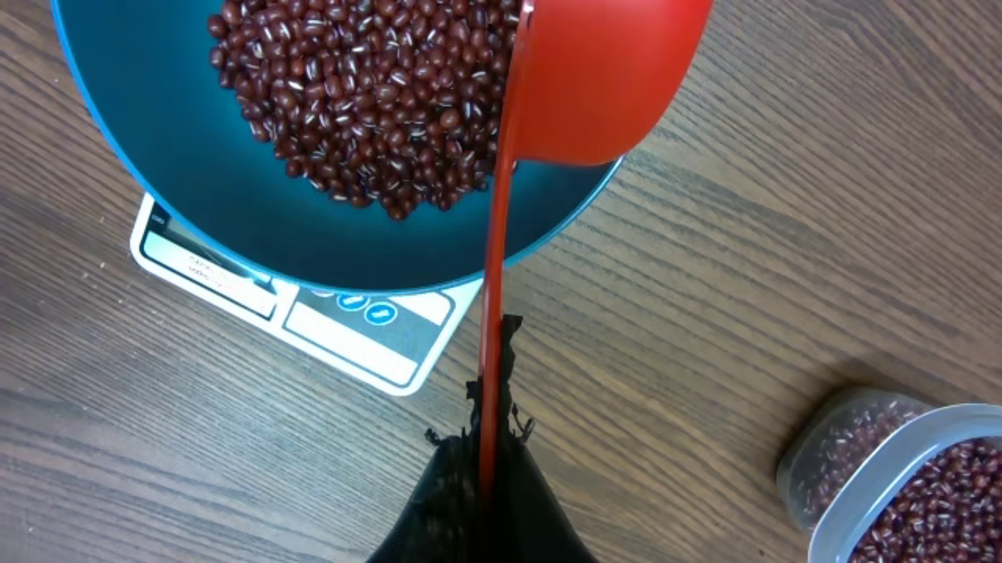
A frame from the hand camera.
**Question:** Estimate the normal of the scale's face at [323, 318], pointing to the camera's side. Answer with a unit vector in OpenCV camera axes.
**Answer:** [-0.03, 0.31, -0.95]

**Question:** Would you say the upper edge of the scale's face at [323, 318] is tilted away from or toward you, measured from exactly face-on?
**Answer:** Toward

